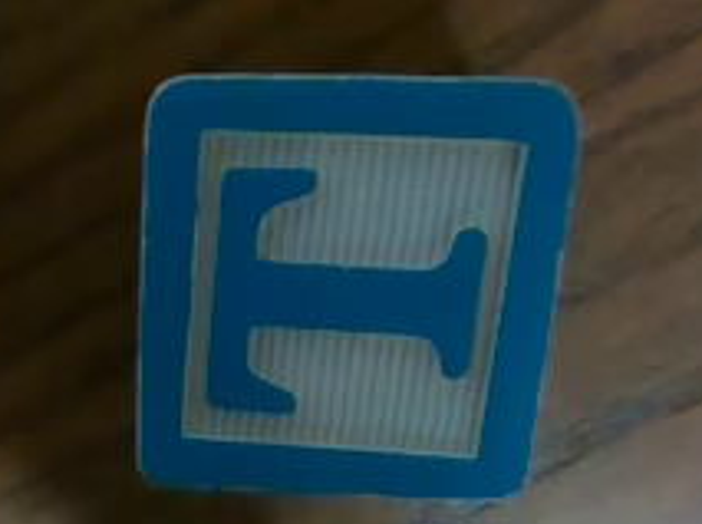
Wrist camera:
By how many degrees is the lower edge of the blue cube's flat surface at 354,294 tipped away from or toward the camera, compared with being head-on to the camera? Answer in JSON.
{"direction": "away", "degrees": 5}

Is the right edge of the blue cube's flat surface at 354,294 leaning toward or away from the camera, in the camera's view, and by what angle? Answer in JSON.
{"direction": "away", "degrees": 4}

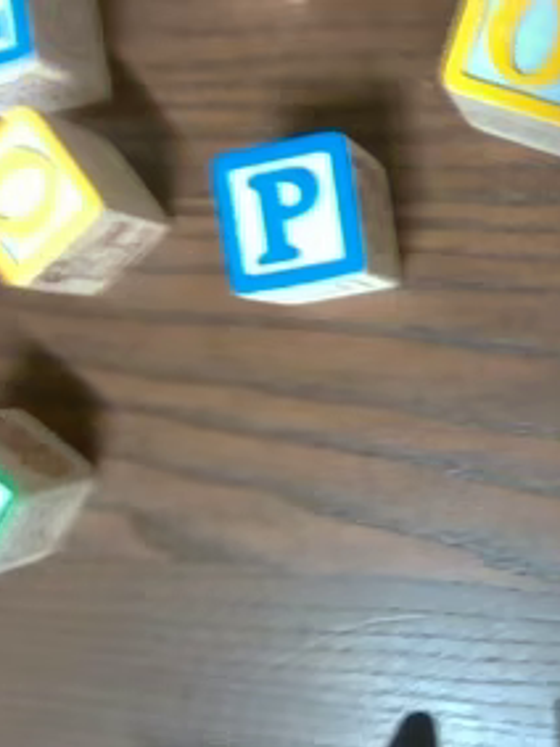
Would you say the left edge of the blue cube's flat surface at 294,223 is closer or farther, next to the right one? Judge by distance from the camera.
farther

